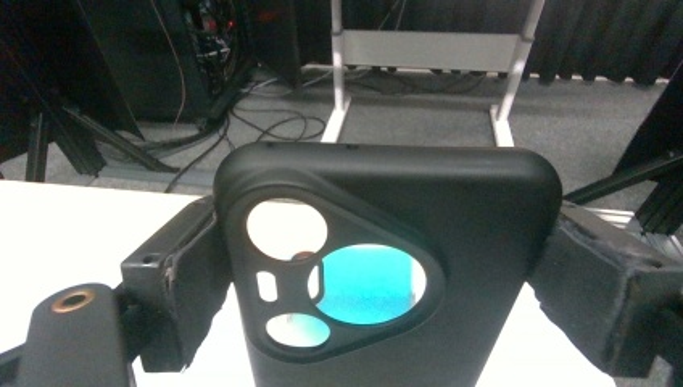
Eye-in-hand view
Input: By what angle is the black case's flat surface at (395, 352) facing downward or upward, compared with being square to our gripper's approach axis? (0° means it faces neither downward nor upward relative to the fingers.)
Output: 8 deg down.
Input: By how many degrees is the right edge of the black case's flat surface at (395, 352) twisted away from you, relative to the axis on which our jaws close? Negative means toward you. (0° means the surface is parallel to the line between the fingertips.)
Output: 0
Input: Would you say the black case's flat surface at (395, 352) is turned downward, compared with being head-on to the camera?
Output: Yes.
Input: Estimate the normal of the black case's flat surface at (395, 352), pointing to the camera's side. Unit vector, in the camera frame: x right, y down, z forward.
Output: x=0.00, y=0.43, z=-0.90
